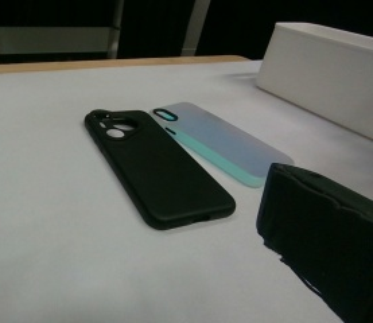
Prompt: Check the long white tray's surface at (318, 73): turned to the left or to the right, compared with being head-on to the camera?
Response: Left

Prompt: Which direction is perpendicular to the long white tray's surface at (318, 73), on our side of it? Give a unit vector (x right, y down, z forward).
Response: (-0.74, 0.23, -0.63)

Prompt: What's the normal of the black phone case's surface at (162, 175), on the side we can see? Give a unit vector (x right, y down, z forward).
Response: (0.28, -0.80, -0.53)

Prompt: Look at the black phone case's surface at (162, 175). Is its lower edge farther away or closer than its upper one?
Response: Closer

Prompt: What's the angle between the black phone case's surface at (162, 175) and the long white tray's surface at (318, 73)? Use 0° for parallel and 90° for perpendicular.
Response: 87°

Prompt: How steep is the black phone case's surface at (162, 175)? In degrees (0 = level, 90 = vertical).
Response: 1°

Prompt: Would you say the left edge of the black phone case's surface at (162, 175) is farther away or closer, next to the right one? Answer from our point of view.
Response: Closer

